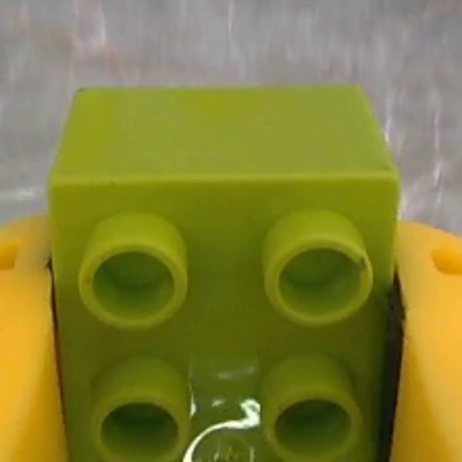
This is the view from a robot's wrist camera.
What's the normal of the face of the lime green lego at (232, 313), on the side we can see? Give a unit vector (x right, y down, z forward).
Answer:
(0.05, 0.51, -0.86)
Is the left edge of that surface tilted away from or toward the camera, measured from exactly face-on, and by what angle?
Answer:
3 deg toward
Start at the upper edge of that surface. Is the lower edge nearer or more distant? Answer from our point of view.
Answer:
more distant
